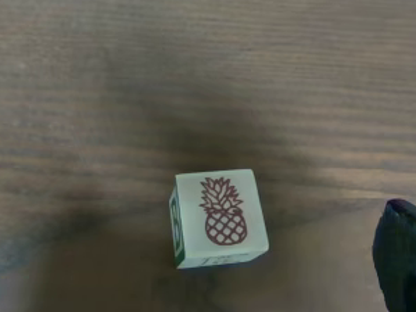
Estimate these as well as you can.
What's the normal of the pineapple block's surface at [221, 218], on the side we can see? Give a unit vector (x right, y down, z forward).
(0.18, -0.33, -0.93)
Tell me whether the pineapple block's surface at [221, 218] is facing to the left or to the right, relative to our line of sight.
To the right.
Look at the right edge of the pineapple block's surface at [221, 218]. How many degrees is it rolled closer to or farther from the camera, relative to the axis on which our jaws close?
Farther from the camera by 5 degrees.
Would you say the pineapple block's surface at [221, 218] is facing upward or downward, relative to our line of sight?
Upward.
